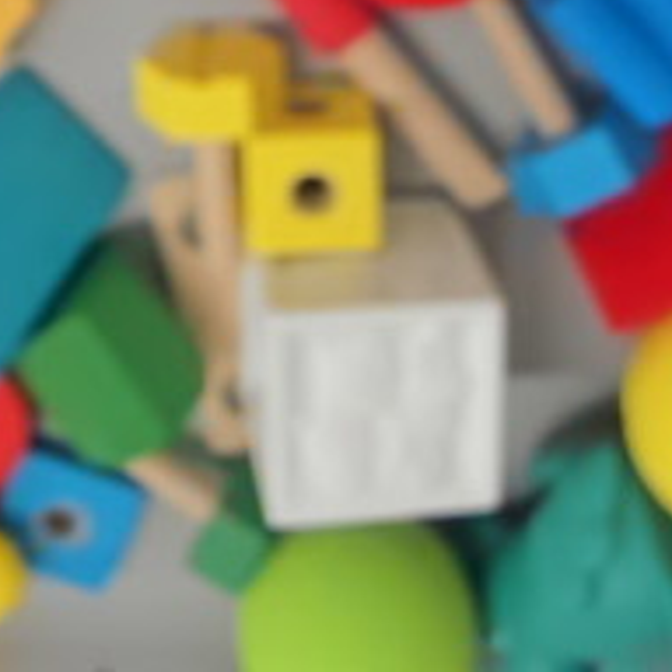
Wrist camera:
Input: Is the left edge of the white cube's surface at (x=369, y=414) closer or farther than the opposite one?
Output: Closer
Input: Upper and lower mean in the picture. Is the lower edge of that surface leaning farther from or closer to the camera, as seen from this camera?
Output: Farther from the camera
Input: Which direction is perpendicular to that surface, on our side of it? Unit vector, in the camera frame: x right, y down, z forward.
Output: [0.16, 0.55, -0.82]
